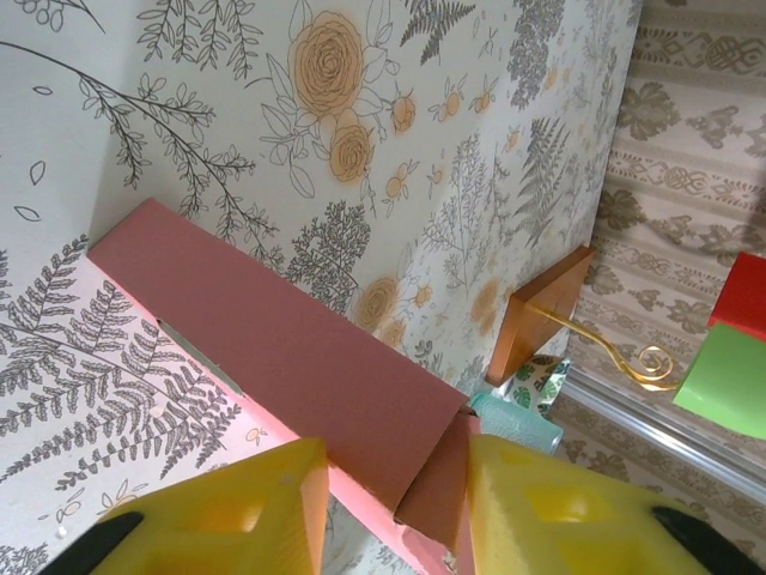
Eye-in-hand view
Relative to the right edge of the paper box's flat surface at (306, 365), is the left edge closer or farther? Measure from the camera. Farther.
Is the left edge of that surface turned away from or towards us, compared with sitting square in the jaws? Away.
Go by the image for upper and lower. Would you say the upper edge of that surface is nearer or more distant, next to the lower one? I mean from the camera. More distant.
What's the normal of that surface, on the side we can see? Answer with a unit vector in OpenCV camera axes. (-0.18, -0.55, -0.81)
